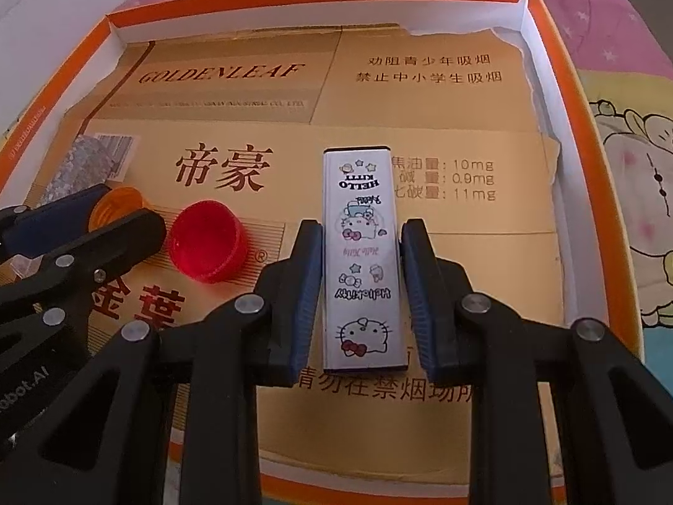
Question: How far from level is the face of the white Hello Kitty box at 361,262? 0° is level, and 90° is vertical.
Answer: 8 degrees

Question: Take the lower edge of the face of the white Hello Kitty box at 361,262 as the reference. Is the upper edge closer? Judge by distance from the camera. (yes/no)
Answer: No

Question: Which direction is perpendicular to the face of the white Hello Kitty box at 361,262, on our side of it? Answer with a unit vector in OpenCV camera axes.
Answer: (-0.16, -0.28, -0.95)

